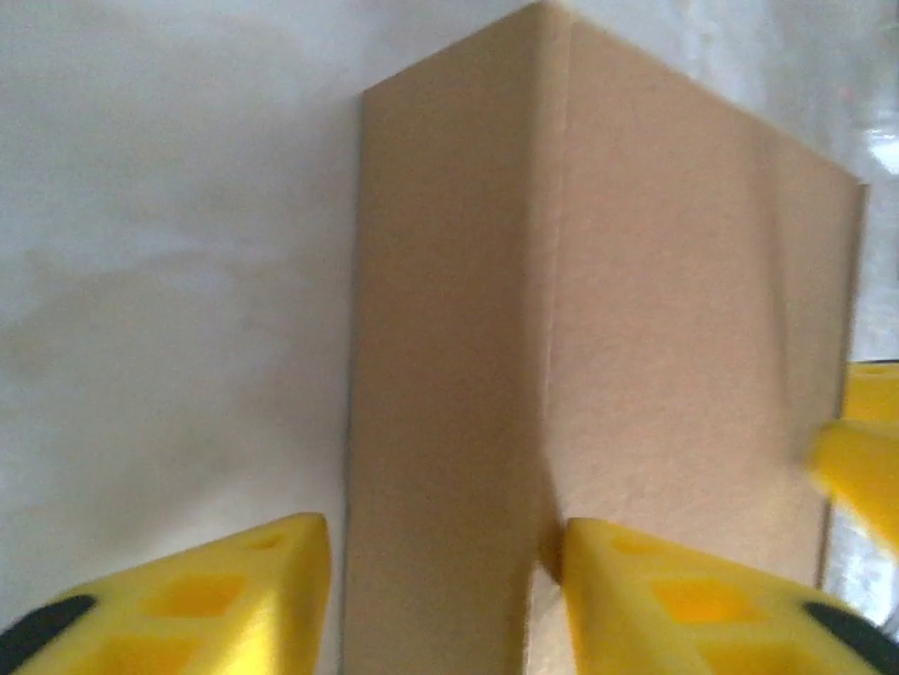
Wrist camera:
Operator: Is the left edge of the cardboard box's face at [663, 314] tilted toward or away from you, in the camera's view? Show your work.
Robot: Normal (right, down, forward): (0.64, 0.09, -0.77)
Result: toward
